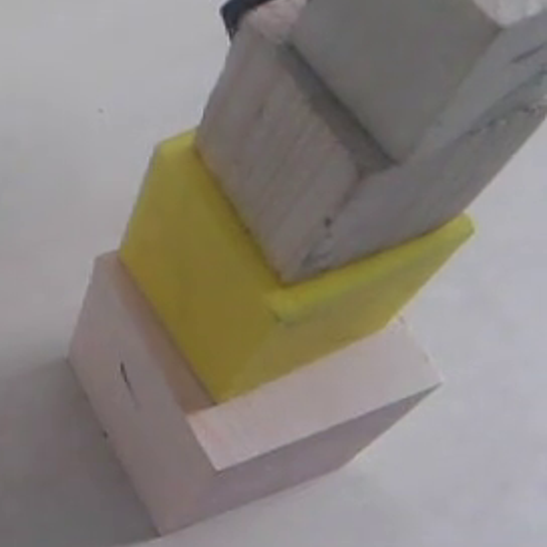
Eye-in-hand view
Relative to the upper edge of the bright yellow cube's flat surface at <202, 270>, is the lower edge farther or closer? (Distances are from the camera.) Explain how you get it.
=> Normal (right, down, forward): x=-0.78, y=0.37, z=-0.51
Result: Farther
